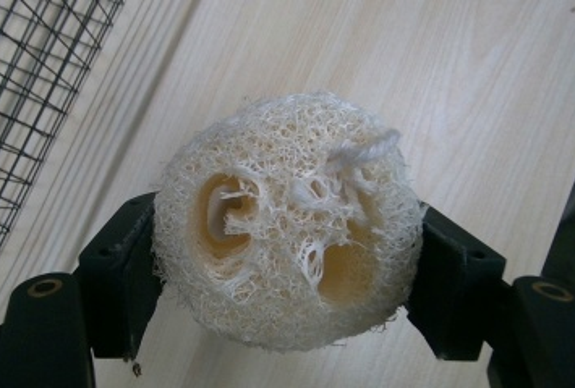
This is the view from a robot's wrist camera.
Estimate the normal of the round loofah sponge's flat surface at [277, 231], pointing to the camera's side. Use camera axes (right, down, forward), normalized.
[0.01, 0.15, -0.99]
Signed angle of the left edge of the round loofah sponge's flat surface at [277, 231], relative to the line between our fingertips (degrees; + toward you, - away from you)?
-7
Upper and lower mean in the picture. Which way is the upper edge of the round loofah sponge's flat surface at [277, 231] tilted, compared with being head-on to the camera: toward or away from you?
toward
